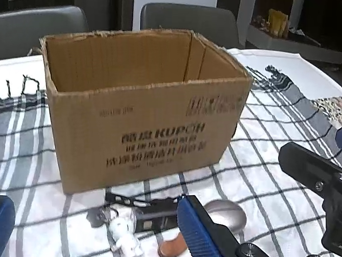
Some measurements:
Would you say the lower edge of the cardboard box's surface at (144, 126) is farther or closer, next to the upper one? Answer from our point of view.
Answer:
farther
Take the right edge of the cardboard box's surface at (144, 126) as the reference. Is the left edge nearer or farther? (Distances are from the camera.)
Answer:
nearer
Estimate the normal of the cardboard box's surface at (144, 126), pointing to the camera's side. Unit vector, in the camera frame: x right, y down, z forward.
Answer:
[0.41, 0.66, -0.64]
